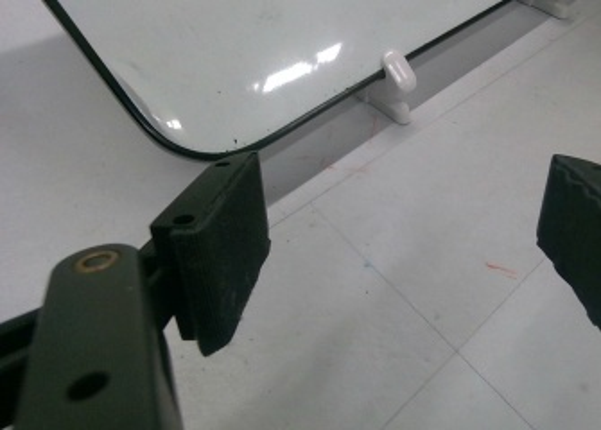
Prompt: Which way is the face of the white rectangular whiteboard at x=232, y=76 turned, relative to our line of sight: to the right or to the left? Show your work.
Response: Normal (right, down, forward): x=0.30, y=-0.02, z=-0.95
Result: Right

